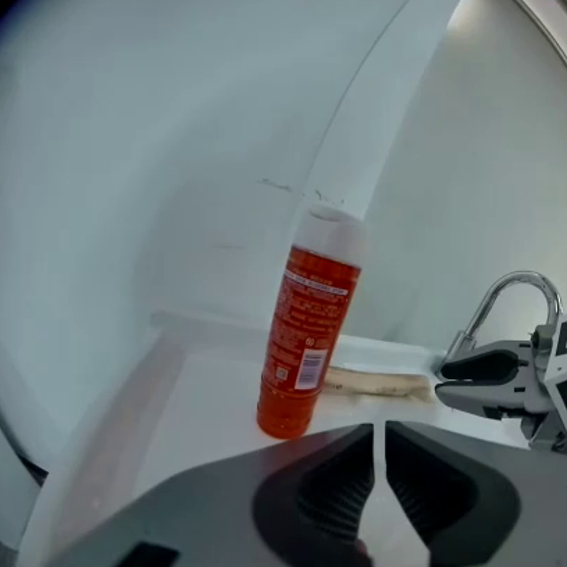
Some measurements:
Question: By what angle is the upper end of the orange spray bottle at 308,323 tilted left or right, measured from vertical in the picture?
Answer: Right by 15 deg

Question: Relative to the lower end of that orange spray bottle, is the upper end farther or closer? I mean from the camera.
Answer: Closer

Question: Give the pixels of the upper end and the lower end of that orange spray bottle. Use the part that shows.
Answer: 343,212 and 282,439

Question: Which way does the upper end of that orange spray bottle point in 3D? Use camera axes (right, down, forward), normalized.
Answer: (0.24, -0.95, -0.22)

